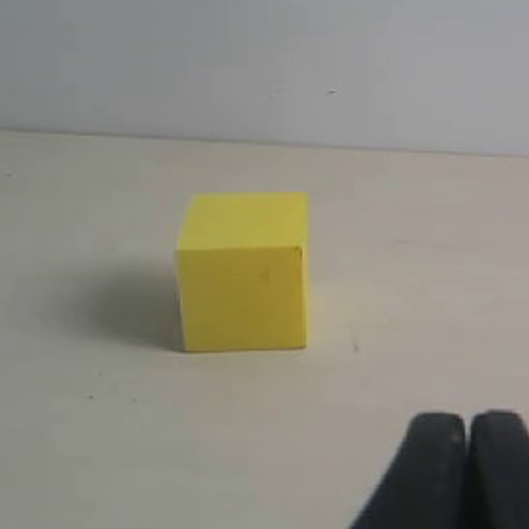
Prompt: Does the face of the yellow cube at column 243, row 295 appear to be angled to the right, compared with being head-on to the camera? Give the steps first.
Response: Normal (right, down, forward): [-0.14, 0.46, -0.87]
Result: nope

